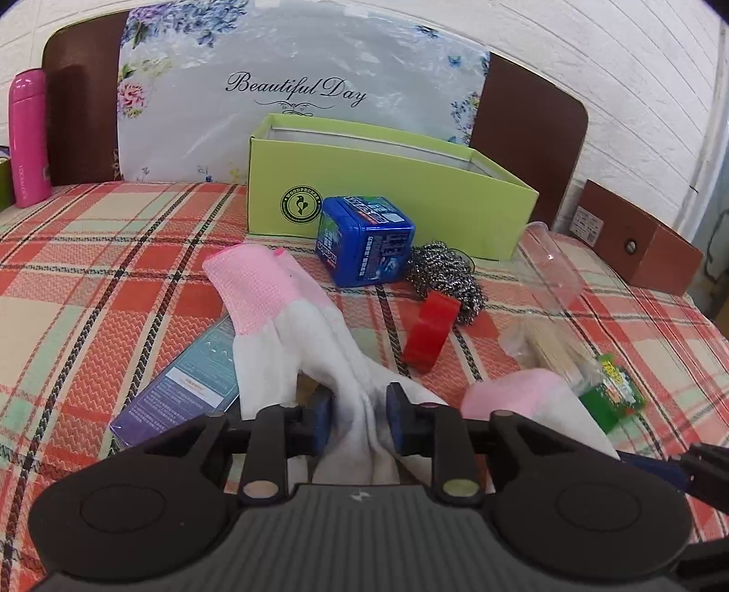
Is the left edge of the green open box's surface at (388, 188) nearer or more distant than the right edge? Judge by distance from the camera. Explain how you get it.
Normal (right, down, forward): (0.15, 0.64, -0.75)
Result: nearer

